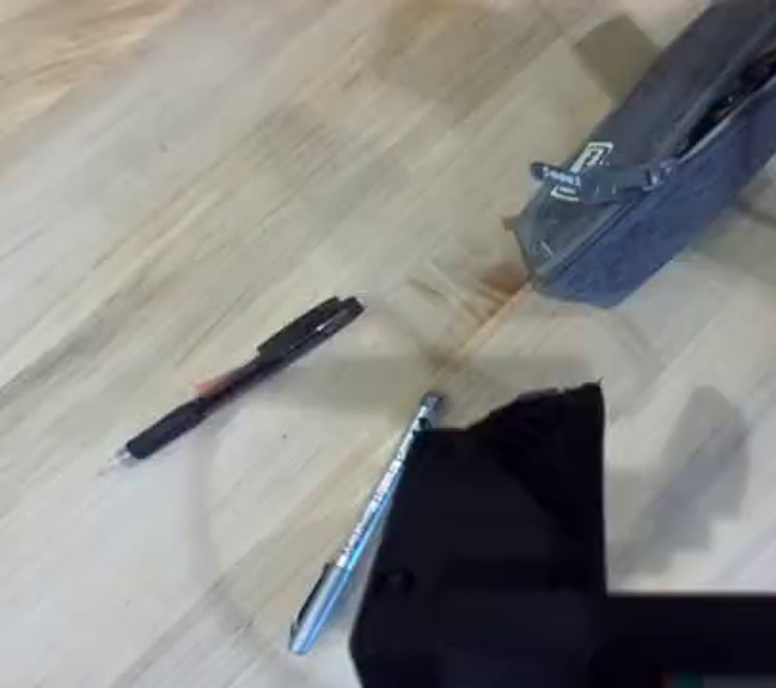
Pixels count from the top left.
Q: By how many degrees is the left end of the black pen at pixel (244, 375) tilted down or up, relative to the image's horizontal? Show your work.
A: Ends: left (115, 464); right (356, 298)
Result: Down by 35°.
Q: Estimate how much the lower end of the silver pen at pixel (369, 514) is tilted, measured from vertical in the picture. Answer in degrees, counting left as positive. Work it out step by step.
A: Ends: lower (295, 653); upper (435, 393)
Result: 28
